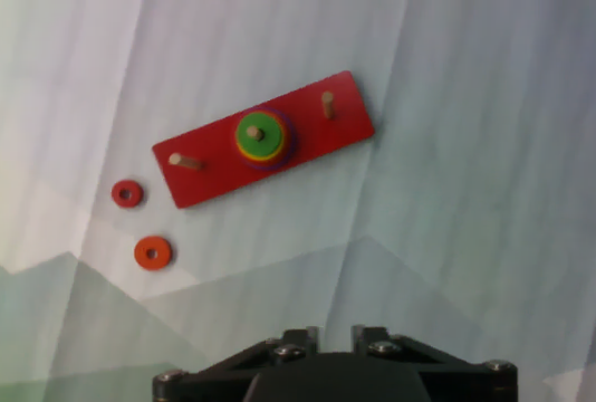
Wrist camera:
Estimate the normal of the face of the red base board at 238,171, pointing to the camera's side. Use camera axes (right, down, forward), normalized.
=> (-0.06, 0.04, -1.00)
